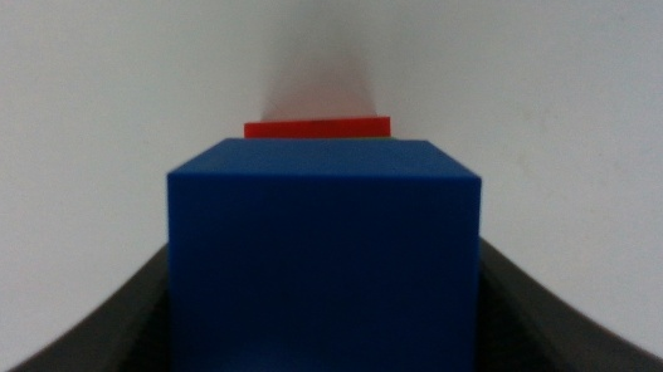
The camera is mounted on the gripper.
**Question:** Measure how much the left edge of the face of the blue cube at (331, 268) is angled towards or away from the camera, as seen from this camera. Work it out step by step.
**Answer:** Normal (right, down, forward): x=0.06, y=0.09, z=-0.99
Result: 3° towards the camera

